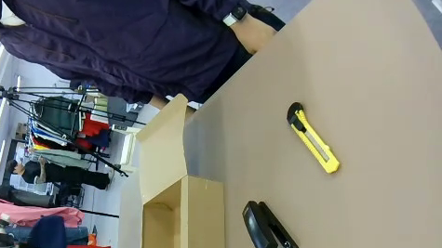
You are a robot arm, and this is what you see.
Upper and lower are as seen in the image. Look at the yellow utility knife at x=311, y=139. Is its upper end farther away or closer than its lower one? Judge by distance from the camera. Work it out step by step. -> Ends: upper x=287, y=108; lower x=335, y=171
Axis, lower to upper (right, down, forward): x=-0.34, y=-0.59, z=0.74
Result: Farther away
